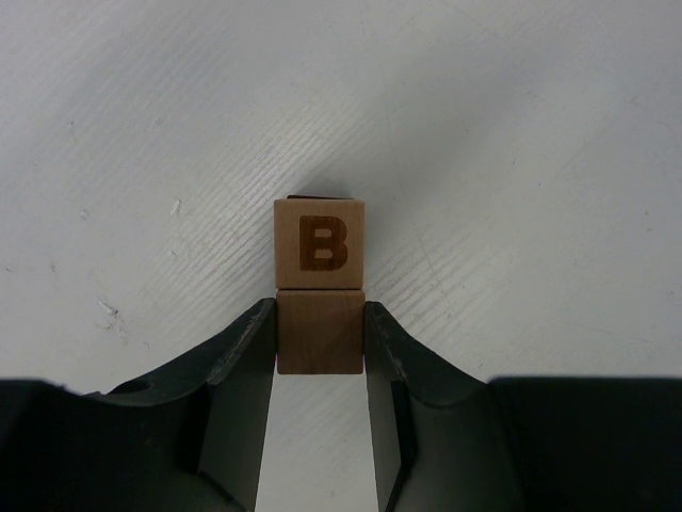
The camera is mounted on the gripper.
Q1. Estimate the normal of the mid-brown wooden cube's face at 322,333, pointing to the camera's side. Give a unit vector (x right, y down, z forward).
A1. (0.08, 0.16, -0.98)

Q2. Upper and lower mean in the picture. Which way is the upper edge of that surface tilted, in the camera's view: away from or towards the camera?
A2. Towards.

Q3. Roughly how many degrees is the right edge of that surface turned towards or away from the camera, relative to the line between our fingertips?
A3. 4° away.

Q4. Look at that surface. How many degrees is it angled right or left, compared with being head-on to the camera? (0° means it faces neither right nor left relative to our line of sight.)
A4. 2° right.

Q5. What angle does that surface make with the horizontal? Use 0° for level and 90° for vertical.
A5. 2°.

